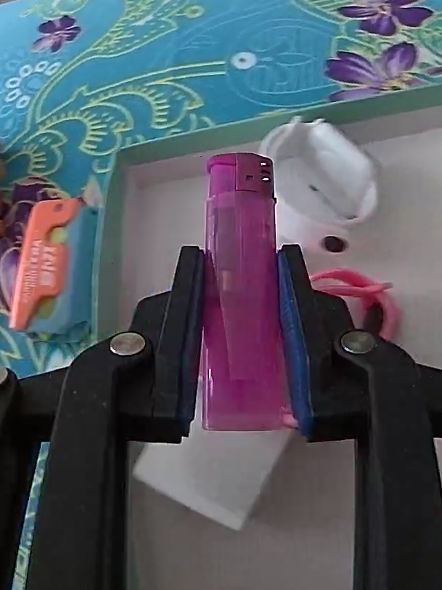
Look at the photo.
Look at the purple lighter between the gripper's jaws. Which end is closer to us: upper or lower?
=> lower
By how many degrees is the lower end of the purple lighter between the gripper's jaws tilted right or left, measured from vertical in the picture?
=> right by 2°
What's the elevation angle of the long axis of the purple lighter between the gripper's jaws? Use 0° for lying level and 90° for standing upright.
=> 10°
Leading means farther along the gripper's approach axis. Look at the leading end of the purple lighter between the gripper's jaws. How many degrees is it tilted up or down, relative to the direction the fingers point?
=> up by 47°
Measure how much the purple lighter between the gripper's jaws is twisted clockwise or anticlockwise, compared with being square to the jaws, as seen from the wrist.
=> anticlockwise by 3°
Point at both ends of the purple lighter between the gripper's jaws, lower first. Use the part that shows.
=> (248, 430) and (236, 153)
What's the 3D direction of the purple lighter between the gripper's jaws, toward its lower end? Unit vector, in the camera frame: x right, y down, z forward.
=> x=0.03, y=0.99, z=-0.16
